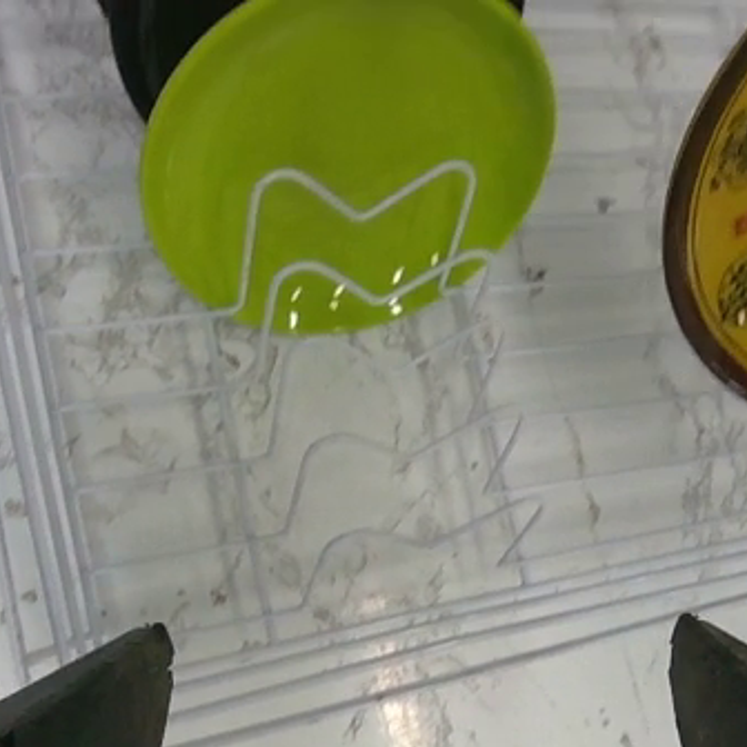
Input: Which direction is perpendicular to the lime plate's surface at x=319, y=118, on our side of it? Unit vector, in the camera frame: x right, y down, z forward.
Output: [0.32, 0.67, -0.67]
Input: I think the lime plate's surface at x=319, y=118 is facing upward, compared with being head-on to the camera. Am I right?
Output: No
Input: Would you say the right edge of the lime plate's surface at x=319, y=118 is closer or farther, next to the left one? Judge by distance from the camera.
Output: Farther
